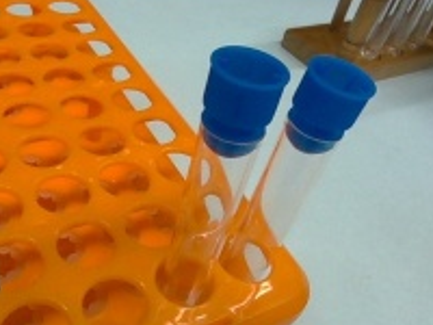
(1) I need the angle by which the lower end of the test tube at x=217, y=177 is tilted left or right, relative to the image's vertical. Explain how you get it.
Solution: Ends: lower x=181, y=304; upper x=254, y=49
Result: left by 16 degrees
